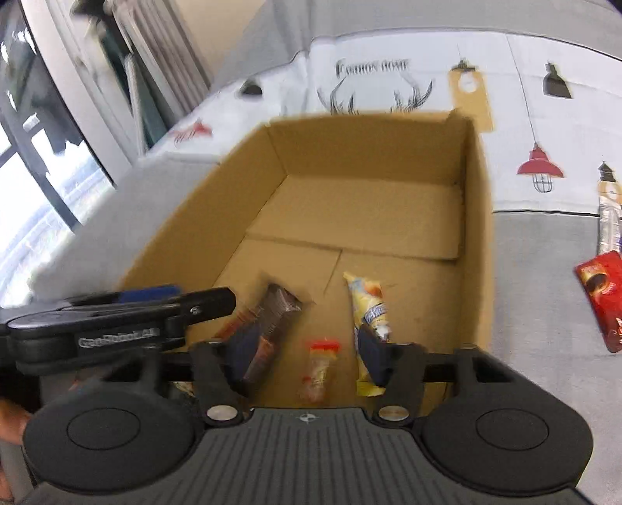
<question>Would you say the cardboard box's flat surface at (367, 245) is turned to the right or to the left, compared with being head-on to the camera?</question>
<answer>left</answer>
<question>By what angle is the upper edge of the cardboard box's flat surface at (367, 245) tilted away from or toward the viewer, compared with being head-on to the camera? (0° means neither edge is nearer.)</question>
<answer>41 degrees away</answer>
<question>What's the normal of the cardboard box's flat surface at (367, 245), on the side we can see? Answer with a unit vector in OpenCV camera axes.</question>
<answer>[-0.28, -0.64, -0.72]</answer>
